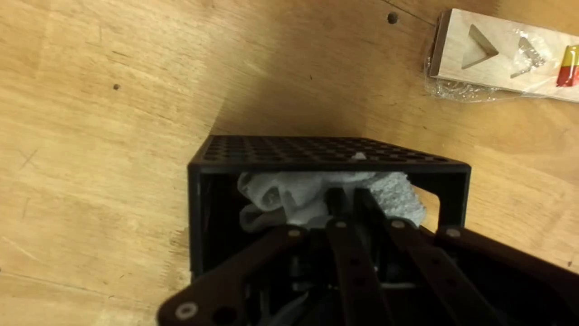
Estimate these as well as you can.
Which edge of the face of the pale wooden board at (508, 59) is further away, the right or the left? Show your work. Normal (right, down, forward): [0.17, 0.22, -0.96]
Result: The right edge.
